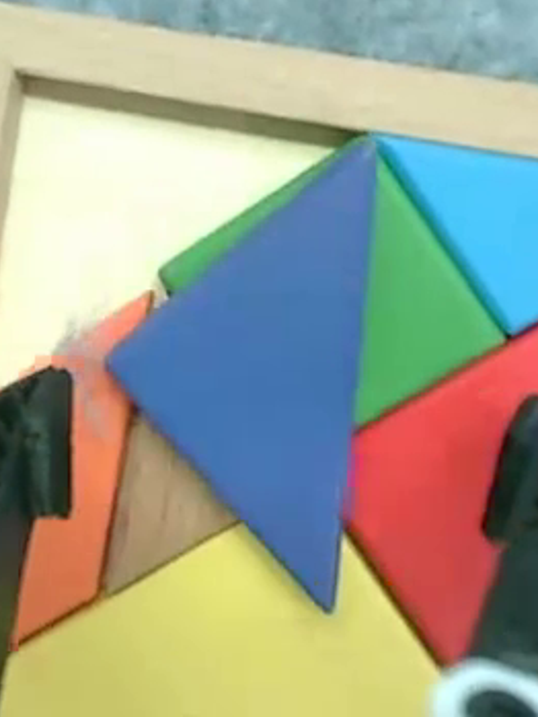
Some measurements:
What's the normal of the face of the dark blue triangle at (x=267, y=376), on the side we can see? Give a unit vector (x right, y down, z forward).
x=-0.02, y=0.22, z=-0.97

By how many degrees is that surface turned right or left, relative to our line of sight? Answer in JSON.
{"direction": "left", "degrees": 1}

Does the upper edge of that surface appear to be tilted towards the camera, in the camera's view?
yep

